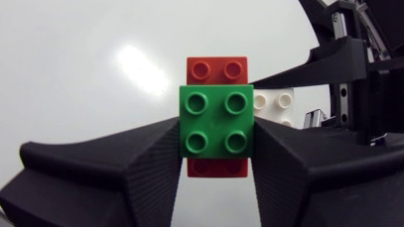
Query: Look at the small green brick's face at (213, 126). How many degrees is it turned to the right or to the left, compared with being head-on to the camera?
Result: 0°
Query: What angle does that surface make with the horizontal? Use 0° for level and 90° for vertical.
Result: 37°
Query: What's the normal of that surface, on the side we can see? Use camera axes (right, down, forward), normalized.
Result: (-0.05, -0.03, -1.00)
